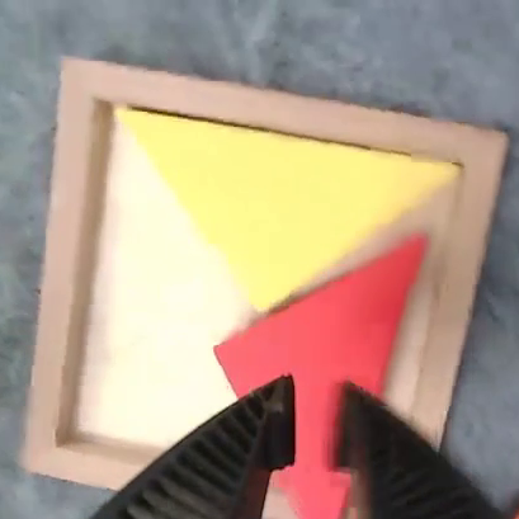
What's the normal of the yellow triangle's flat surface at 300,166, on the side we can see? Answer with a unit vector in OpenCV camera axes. (-0.22, 0.10, -0.97)
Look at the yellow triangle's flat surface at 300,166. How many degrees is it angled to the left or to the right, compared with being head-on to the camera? 9° to the left.
